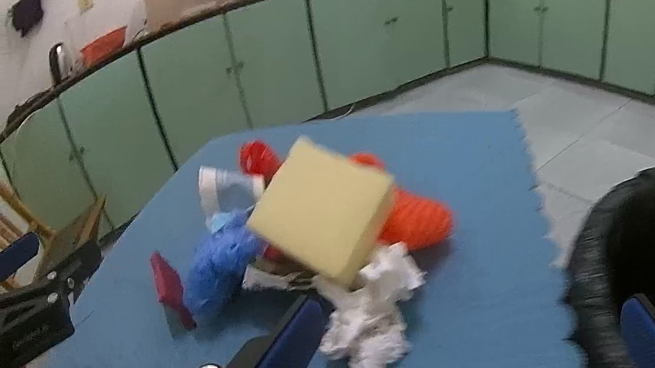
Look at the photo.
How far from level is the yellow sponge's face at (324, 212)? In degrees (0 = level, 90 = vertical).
30 degrees
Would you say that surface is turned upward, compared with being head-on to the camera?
yes
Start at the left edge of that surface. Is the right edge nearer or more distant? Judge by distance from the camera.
nearer
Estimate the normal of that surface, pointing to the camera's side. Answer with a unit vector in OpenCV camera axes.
[-0.29, -0.44, -0.85]
